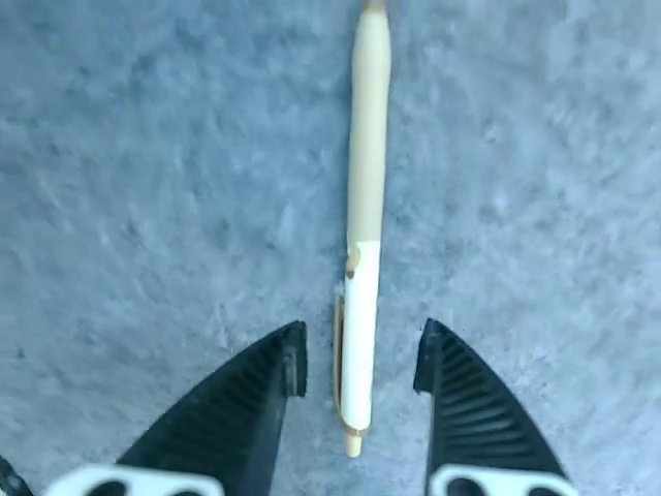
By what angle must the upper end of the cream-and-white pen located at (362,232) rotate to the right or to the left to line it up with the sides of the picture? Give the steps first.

Ends: upper (377,0); lower (348,456)
Result: Turn it 4 degrees to the left.

